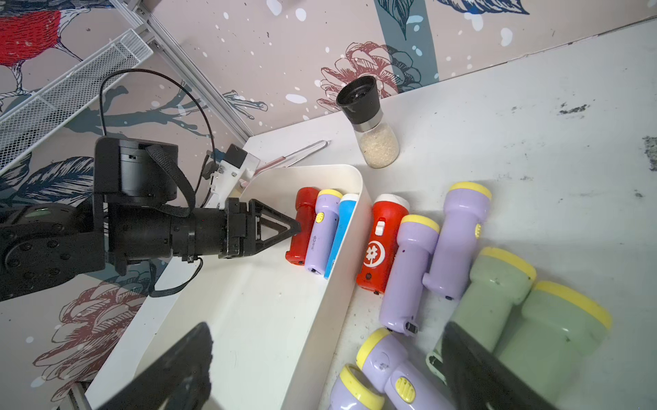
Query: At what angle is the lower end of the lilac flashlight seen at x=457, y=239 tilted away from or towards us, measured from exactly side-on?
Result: towards by 22 degrees
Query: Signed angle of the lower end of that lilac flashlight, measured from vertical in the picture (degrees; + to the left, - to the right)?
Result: 13
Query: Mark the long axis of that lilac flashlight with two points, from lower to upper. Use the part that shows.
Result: x=443, y=297 and x=471, y=182
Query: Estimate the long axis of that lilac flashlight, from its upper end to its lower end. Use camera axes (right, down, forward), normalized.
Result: x=-0.41, y=0.86, z=-0.31
